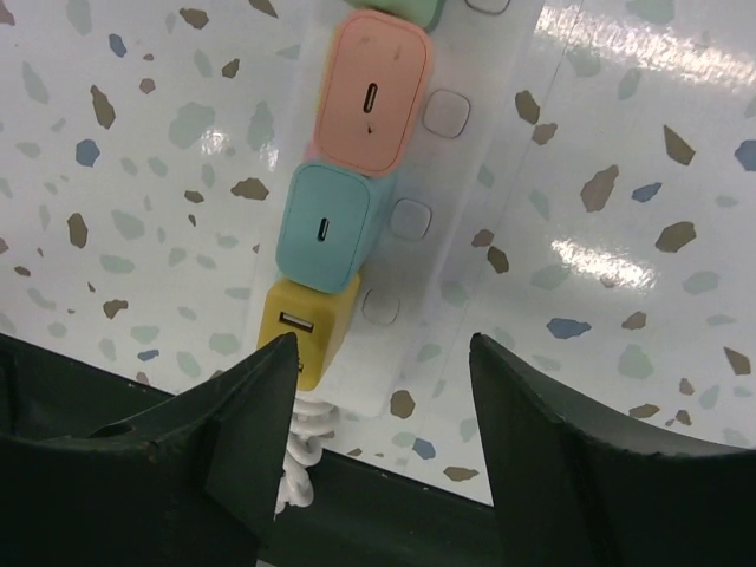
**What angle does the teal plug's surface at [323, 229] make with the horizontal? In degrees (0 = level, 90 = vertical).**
6°

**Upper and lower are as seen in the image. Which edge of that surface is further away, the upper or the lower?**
lower

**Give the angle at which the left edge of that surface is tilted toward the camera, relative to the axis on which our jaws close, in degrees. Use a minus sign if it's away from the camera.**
-5

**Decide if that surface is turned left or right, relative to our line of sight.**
left

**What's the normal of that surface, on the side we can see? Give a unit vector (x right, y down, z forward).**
[-0.11, 0.36, -0.93]

